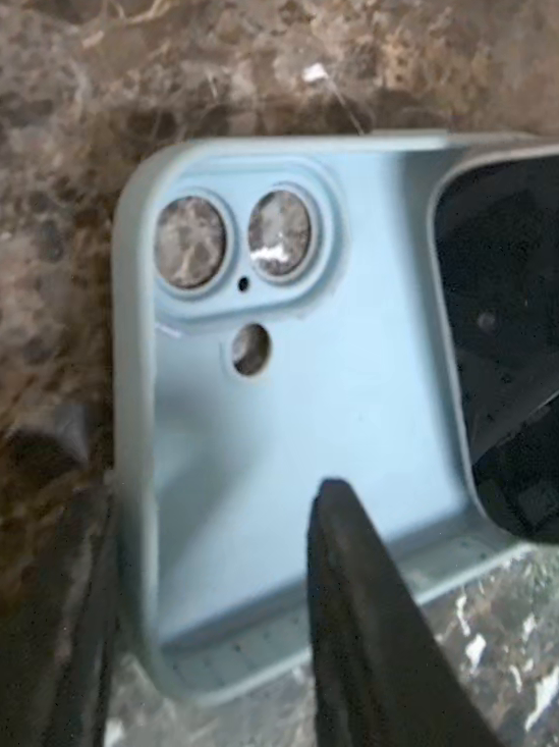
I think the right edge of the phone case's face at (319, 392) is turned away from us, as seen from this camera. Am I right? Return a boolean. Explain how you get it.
Normal (right, down, forward): (0.54, 0.20, -0.81)
Result: true

